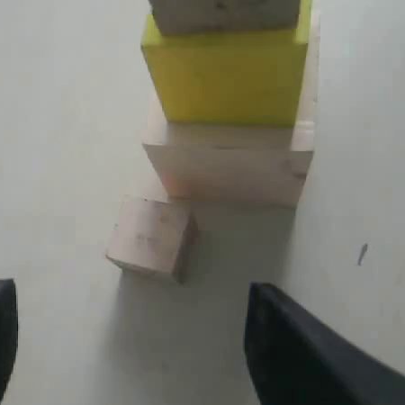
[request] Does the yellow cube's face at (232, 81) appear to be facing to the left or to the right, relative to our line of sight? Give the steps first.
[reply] Normal (right, down, forward): (-0.14, 0.94, -0.32)
Result: to the left
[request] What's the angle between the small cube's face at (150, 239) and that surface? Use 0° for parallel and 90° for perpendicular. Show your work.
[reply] Normal (right, down, forward): (-0.10, -0.33, -0.94)
Other normal: (-0.14, 0.94, -0.32)
Result: 90 degrees
